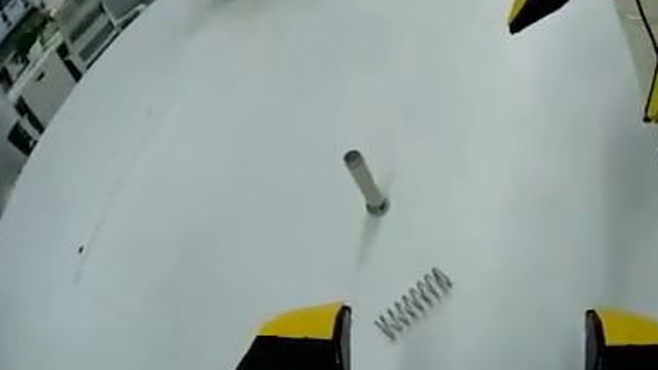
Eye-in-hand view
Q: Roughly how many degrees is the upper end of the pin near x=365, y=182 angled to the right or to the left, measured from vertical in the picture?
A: To the left by 28°.
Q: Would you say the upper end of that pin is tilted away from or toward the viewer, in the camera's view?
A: Toward the viewer.
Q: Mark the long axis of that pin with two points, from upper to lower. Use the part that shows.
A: x=349, y=150 and x=383, y=214
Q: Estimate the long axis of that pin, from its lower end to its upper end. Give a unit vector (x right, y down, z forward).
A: (-0.37, -0.55, -0.75)
